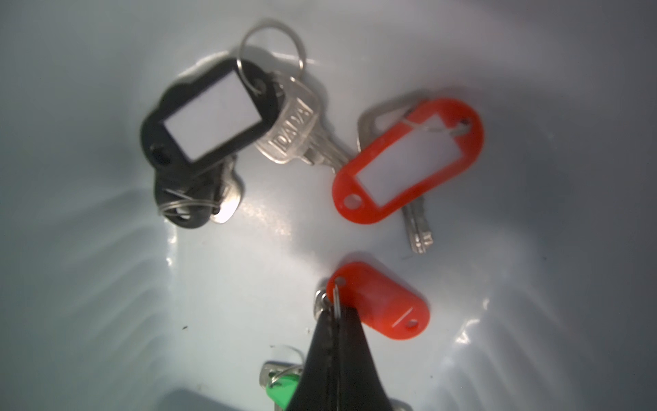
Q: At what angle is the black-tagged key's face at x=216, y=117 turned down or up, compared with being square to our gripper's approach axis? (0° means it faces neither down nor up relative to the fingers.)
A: 0°
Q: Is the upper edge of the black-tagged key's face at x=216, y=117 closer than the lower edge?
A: Yes
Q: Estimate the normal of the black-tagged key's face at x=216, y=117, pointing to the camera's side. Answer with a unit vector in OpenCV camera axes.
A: (0.04, 0.46, -0.88)
